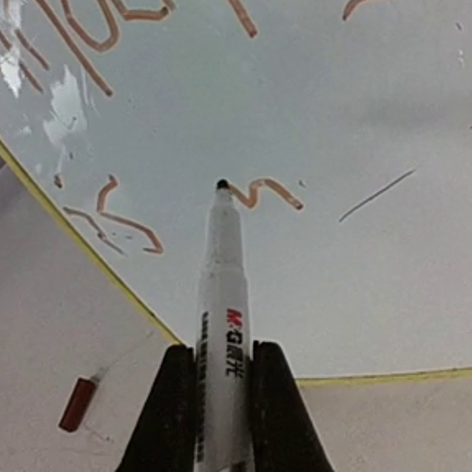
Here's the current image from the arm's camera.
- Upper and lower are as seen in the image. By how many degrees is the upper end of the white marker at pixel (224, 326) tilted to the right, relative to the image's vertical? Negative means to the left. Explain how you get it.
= Ends: upper (225, 181); lower (222, 471)
Result: 1
